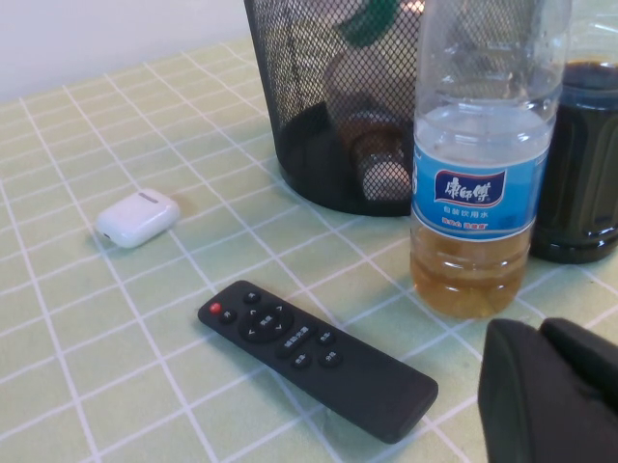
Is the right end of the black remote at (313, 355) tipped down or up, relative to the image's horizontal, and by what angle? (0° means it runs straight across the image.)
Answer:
33° down
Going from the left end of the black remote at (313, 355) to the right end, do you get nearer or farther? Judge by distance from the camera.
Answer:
Nearer
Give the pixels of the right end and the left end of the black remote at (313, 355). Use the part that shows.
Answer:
(421, 425) and (211, 290)
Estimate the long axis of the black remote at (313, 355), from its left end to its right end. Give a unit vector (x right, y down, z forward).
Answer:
(0.71, 0.32, -0.63)
